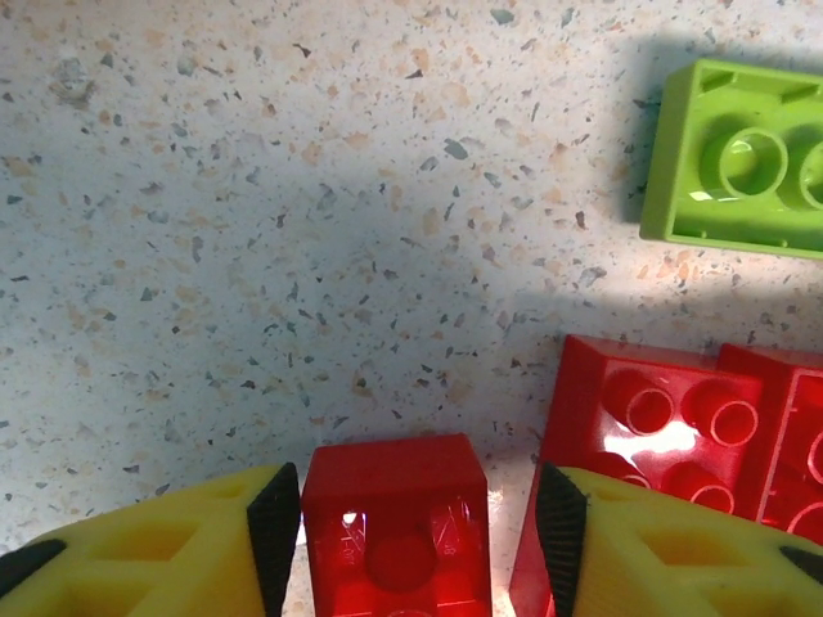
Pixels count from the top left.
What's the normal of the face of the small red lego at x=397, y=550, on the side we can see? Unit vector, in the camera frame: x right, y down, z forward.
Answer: (0.10, 0.19, -0.98)
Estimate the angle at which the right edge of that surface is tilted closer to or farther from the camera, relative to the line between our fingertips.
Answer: Farther by 7 deg.
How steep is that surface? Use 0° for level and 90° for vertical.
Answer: 2 deg.
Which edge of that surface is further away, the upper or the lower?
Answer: Lower.
